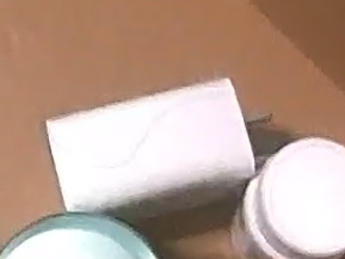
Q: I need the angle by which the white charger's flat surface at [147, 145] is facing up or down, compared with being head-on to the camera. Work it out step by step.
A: Normal (right, down, forward): [0.04, -0.23, -0.97]
Result: 12° up
